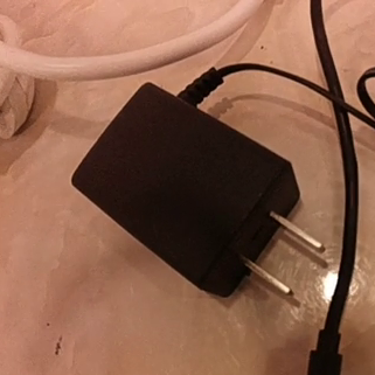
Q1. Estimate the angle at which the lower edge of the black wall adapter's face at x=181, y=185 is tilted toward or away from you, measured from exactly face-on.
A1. 22° toward.

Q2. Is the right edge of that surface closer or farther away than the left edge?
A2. Closer.

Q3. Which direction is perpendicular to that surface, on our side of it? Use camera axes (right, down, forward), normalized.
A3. [-0.37, -0.35, -0.86]

